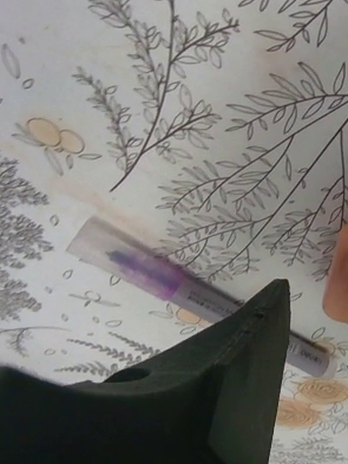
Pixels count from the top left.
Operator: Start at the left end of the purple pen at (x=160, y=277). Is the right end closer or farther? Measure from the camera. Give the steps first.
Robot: Ends: right (x=235, y=316); left (x=77, y=232)
Axis, left to right (right, down, forward): [0.84, 0.52, 0.13]
Result: Farther
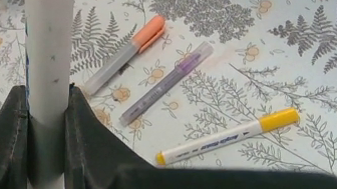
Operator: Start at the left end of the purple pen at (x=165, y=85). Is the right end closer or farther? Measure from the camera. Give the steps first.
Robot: Ends: right (x=210, y=45); left (x=121, y=123)
Axis, left to right (right, down, forward): [0.73, -0.66, 0.18]
Result: Farther
